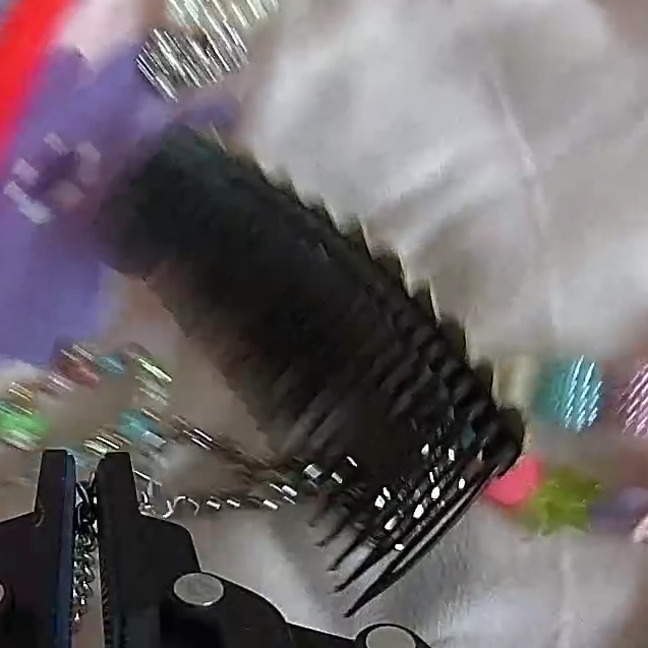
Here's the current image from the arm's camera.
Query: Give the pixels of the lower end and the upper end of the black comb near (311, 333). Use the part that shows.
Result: (469, 526) and (138, 150)
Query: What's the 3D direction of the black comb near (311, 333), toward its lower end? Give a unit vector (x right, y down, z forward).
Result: [0.58, 0.62, -0.53]
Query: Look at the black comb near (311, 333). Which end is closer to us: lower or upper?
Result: The lower end.
